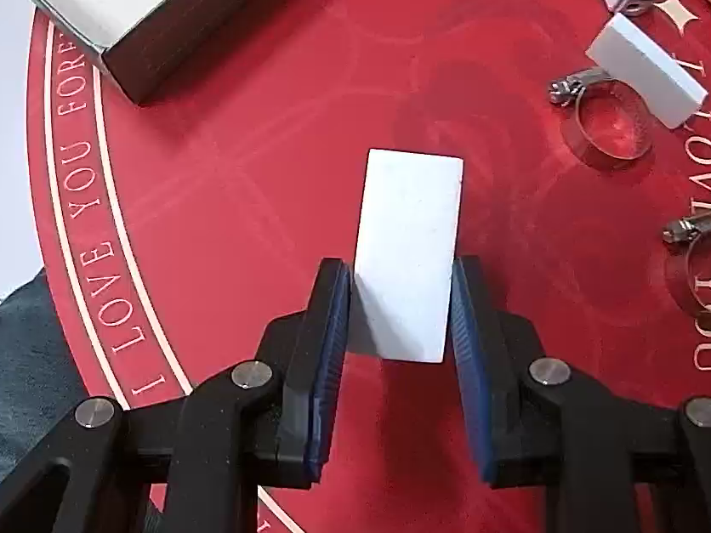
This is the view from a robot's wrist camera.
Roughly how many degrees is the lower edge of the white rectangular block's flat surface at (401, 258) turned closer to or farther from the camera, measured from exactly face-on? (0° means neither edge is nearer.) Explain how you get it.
Normal (right, down, forward): x=-0.06, y=0.02, z=-1.00
Result: farther by 1 deg
